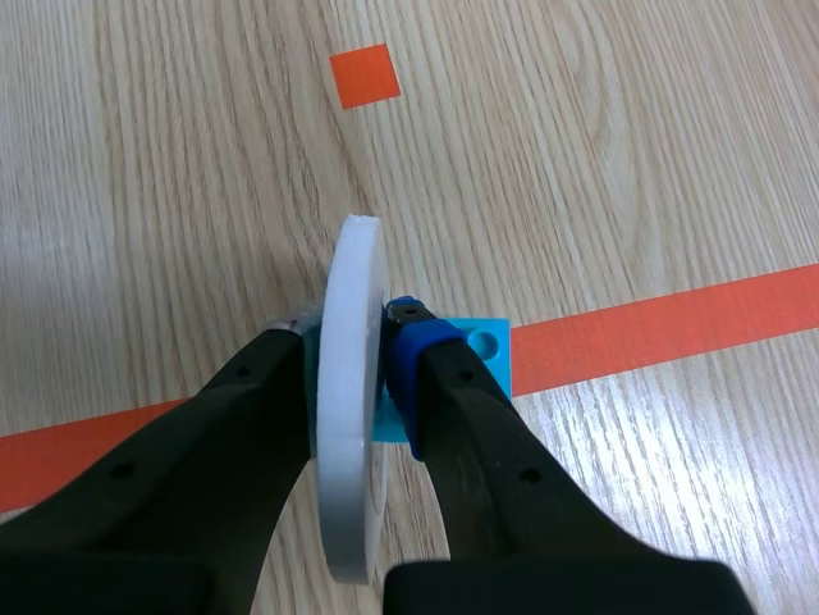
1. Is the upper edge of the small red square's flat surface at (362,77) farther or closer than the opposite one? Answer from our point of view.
farther
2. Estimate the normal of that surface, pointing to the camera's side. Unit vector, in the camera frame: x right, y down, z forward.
[0.05, -0.17, -0.98]
